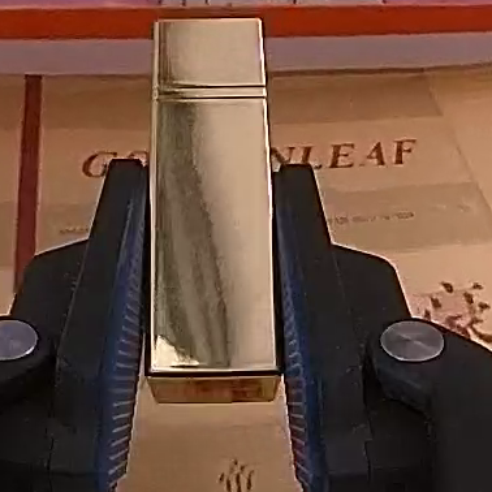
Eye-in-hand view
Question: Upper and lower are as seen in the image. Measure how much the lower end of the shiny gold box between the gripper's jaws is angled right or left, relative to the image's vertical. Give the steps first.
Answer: Ends: lower <210, 401>; upper <212, 18>
Result: 0°

